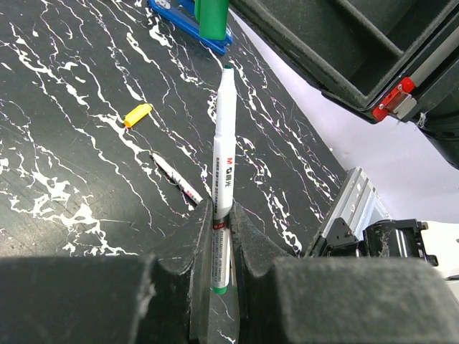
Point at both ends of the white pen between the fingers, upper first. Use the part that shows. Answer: (227, 65) and (219, 294)
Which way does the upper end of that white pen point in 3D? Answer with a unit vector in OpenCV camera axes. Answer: [0.04, -0.91, -0.42]
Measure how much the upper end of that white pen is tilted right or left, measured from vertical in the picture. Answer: Right by 2 degrees
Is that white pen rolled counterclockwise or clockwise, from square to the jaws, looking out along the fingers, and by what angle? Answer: Clockwise by 2 degrees
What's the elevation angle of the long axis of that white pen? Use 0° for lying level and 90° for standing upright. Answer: 42 degrees
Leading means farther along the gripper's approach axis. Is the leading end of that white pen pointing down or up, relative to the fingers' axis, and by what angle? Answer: Up by 65 degrees
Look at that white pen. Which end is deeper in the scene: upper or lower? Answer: The lower end
